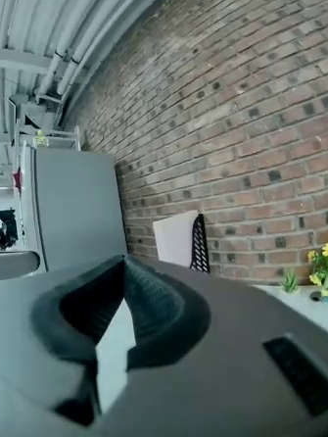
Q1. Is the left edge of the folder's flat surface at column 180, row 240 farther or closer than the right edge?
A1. closer

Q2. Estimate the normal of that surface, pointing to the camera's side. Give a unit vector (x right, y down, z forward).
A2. [0.58, -0.10, -0.81]

